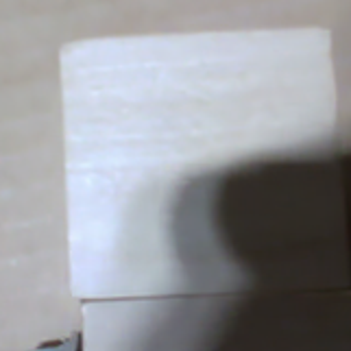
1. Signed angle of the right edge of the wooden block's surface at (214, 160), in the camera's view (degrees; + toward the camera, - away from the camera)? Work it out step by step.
Normal (right, down, forward): x=0.04, y=-0.08, z=-1.00
Result: -5
